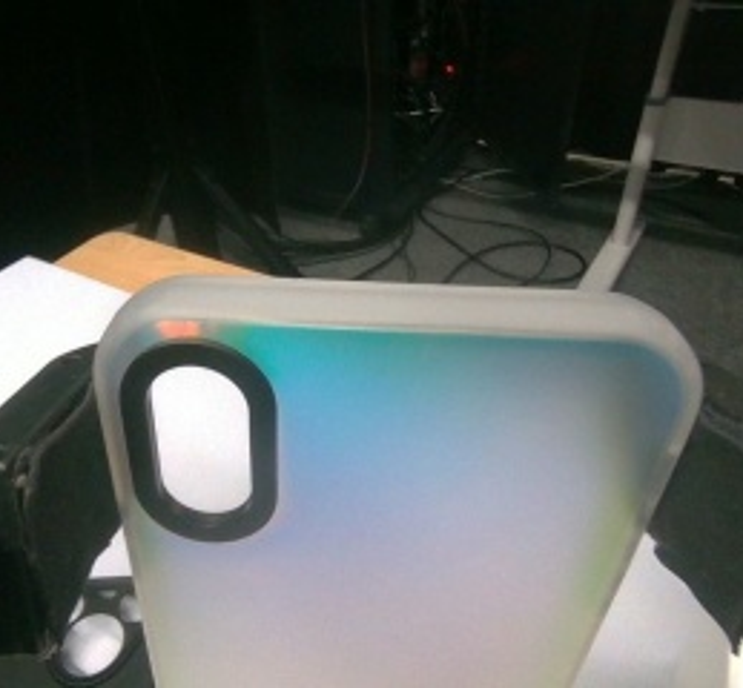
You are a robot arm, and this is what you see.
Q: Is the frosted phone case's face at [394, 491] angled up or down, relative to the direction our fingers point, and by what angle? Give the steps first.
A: Normal (right, down, forward): [0.06, 0.46, -0.88]
Fingers: [-0.10, -0.30, 0.95]
Result: 10 degrees down.
